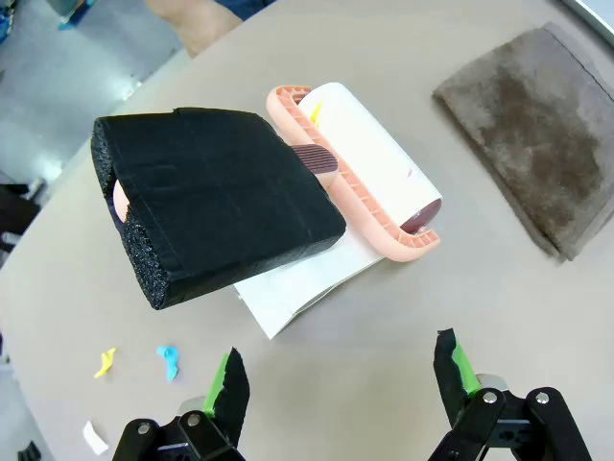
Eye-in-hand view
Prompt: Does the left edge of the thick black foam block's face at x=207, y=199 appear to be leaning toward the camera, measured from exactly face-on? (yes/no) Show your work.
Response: Normal (right, down, forward): x=0.51, y=-0.55, z=-0.66
Result: yes

